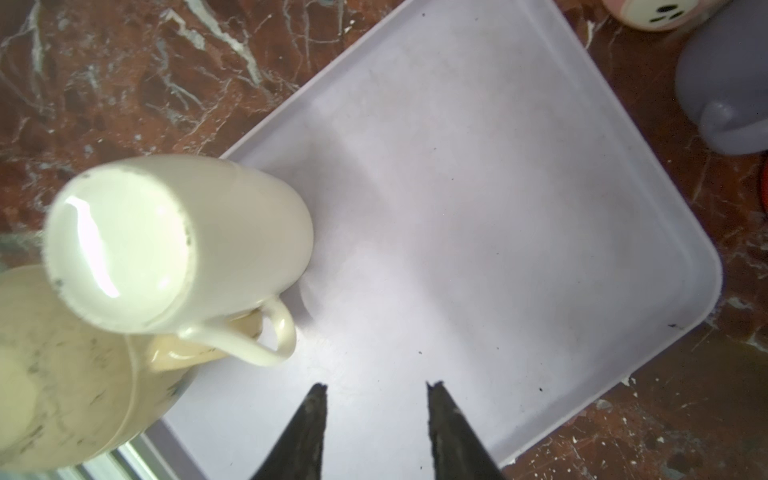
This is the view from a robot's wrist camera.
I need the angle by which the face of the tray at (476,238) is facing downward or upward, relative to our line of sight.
down by 3°
